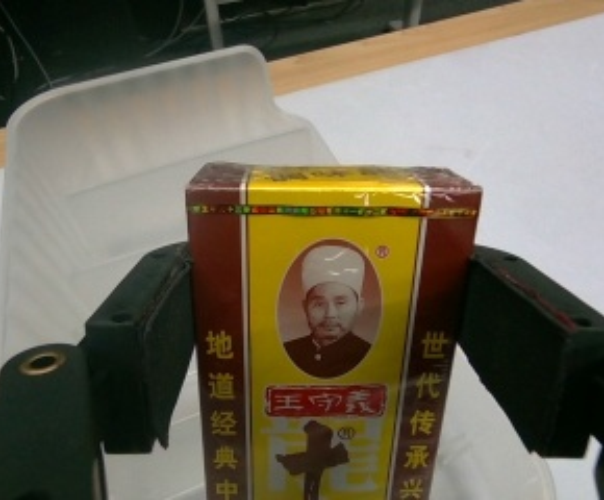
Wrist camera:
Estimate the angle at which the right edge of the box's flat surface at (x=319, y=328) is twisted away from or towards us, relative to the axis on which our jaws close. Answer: 0 deg
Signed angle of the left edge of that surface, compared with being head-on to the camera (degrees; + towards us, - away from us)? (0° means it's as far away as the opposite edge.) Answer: 5
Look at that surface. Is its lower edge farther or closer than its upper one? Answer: farther
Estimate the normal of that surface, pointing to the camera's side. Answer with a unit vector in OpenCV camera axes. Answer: x=0.05, y=0.29, z=-0.96
